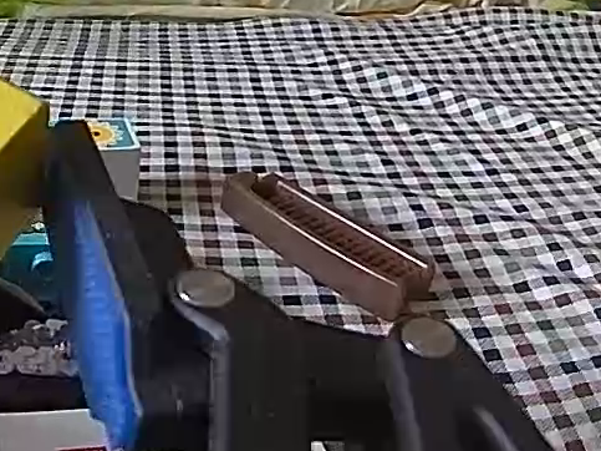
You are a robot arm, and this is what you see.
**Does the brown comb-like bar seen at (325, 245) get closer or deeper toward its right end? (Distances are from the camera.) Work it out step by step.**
Ends: right (423, 311); left (226, 177)
Axis, left to right (right, down, forward): (0.67, 0.46, -0.58)
Result: closer

